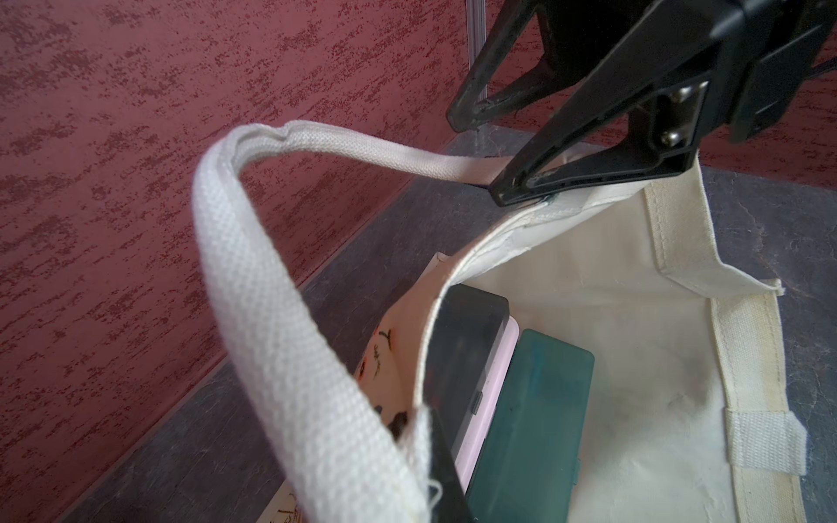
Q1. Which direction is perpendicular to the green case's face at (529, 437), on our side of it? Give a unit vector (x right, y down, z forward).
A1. x=-0.16, y=-0.62, z=-0.77

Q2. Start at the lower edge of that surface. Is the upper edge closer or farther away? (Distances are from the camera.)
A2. Farther away

